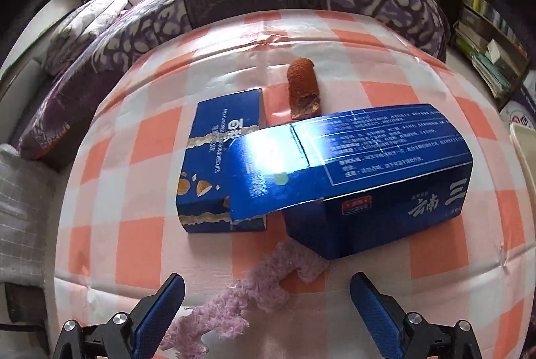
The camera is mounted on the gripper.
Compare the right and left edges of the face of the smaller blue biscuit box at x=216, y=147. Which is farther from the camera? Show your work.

Normal (right, down, forward): (-0.19, -0.46, -0.87)
Result: the left edge

